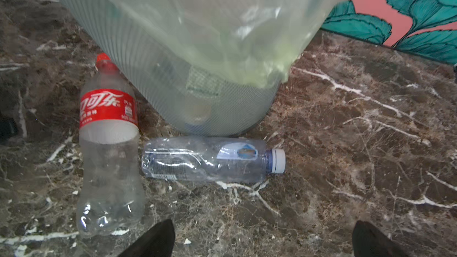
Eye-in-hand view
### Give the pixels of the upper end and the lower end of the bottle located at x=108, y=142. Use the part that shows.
x=108, y=54 and x=109, y=233

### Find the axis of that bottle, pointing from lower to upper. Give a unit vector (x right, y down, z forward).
[-0.20, -0.92, 0.33]

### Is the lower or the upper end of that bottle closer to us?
lower

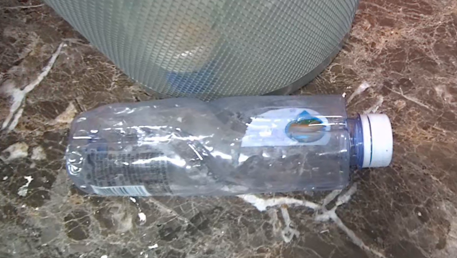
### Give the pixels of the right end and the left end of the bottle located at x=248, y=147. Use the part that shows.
x=392, y=143 and x=66, y=152

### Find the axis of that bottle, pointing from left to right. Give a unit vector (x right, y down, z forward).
[0.98, -0.01, -0.21]

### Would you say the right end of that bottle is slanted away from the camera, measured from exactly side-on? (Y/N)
N

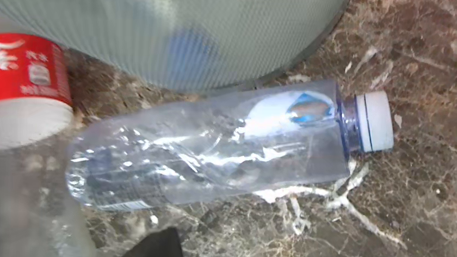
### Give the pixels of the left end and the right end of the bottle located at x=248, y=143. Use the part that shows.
x=66, y=181 and x=390, y=113

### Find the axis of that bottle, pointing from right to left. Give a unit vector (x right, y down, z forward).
[-0.93, 0.15, 0.33]

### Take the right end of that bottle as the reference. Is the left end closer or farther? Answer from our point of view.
farther

